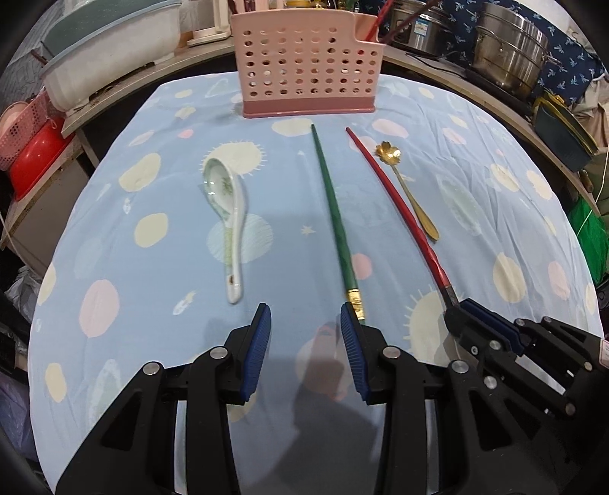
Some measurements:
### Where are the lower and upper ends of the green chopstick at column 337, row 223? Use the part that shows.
column 357, row 322 and column 312, row 124

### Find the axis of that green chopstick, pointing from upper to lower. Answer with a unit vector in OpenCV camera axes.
(0.10, 0.84, -0.53)

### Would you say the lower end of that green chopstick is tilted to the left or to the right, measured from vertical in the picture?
Right

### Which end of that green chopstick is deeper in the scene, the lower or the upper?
Upper

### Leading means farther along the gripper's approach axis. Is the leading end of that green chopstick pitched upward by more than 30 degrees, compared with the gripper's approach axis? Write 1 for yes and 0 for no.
1

